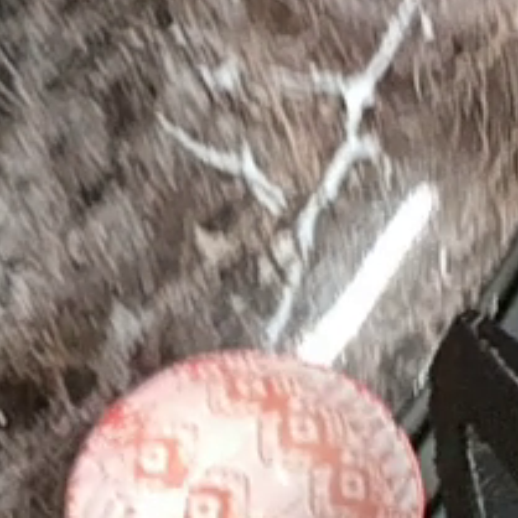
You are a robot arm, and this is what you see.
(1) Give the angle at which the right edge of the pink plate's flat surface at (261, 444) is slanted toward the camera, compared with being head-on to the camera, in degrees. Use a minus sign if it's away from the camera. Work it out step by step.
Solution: Normal (right, down, forward): [0.06, -0.13, -0.99]
Result: -4
